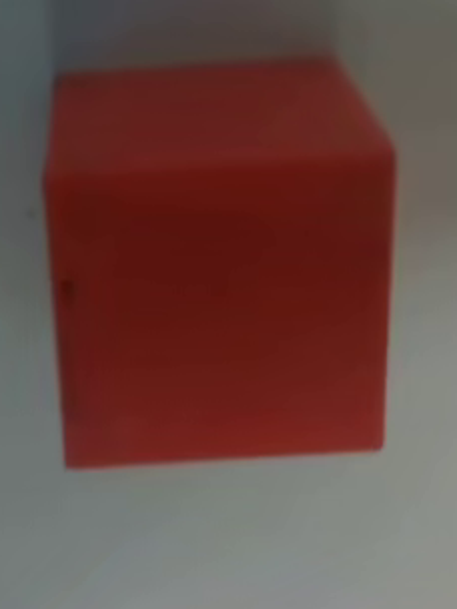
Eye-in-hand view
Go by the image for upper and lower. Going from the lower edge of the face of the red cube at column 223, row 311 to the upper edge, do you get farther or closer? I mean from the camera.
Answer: Closer.
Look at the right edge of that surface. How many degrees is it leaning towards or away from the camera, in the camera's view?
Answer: Away from the camera by 8°.
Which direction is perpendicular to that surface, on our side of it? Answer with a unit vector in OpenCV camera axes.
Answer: x=0.13, y=0.43, z=-0.89
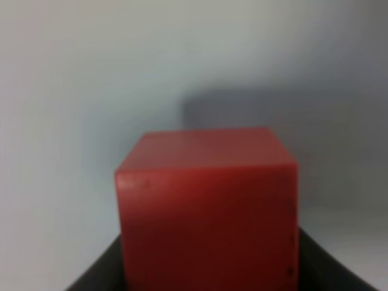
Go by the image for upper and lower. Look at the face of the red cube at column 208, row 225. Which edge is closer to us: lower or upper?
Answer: The upper edge.
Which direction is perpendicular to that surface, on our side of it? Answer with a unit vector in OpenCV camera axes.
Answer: x=-0.02, y=0.28, z=-0.96
